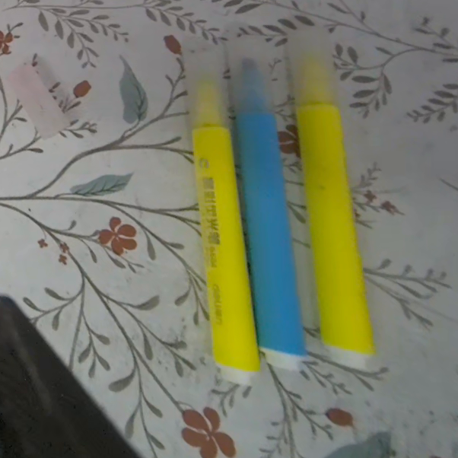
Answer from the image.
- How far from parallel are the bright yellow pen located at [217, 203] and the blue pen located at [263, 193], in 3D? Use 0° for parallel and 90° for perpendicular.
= 2 deg
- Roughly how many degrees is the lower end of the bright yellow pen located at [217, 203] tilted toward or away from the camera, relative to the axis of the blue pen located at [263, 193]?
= 0 deg
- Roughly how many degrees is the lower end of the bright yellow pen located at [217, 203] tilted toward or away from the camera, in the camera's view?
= 7 deg toward
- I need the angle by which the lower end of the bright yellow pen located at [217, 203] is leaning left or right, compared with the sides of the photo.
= 7 deg right
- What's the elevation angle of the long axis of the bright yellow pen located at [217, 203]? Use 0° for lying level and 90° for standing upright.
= 2 deg
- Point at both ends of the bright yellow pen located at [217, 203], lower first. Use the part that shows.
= [238, 383] and [199, 49]
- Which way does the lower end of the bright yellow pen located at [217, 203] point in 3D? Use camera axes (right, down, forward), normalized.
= [0.02, 1.00, -0.09]
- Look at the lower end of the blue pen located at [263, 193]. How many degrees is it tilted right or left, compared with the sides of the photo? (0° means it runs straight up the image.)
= 6 deg right
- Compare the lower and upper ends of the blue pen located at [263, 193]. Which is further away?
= Upper
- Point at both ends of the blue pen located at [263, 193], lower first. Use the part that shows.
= [281, 368] and [247, 40]
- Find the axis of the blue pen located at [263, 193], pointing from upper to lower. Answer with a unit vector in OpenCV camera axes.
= [-0.02, 1.00, -0.09]
